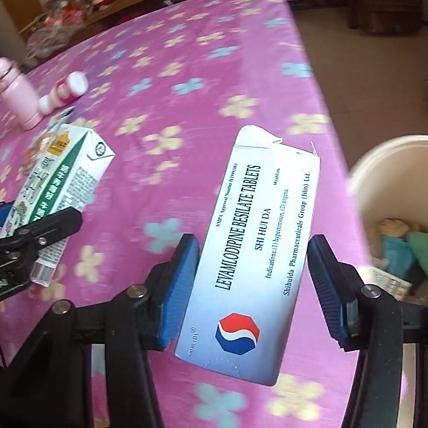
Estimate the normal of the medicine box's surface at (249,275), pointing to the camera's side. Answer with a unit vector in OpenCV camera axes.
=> x=-0.16, y=-0.37, z=-0.91
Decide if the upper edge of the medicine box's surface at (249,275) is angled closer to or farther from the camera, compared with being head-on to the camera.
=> farther from the camera
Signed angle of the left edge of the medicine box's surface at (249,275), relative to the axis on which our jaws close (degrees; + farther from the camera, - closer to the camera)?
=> 3
